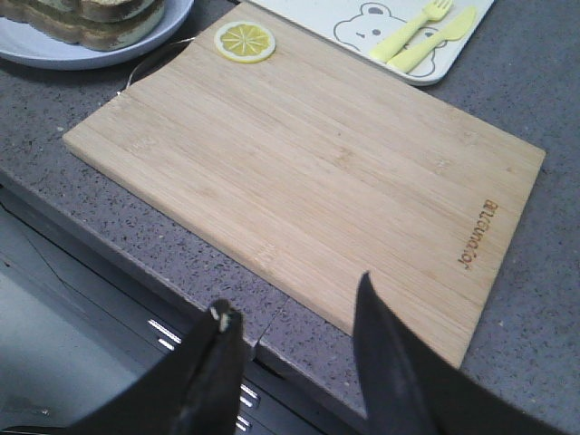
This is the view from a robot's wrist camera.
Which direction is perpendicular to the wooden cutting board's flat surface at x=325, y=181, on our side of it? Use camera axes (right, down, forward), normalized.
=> (0.11, -0.52, -0.85)
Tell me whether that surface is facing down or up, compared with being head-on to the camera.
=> Up
